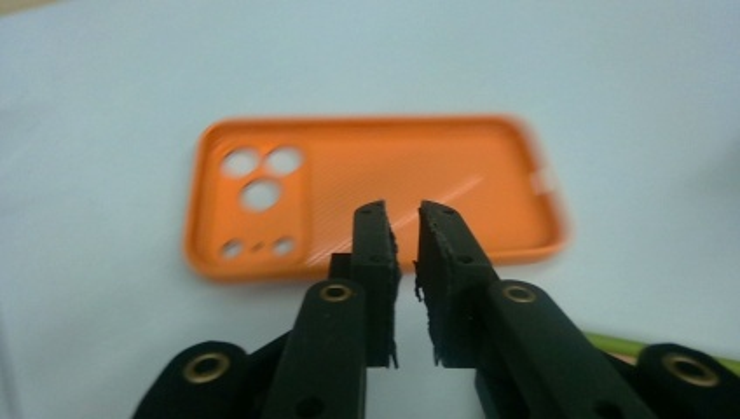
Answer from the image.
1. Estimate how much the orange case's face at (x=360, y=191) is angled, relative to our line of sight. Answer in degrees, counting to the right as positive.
0
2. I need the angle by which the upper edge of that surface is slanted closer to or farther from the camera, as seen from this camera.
farther by 32 degrees
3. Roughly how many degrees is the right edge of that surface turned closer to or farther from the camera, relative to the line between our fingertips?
farther by 1 degree
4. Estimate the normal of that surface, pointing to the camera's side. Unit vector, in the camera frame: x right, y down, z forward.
x=0.02, y=-0.48, z=-0.88
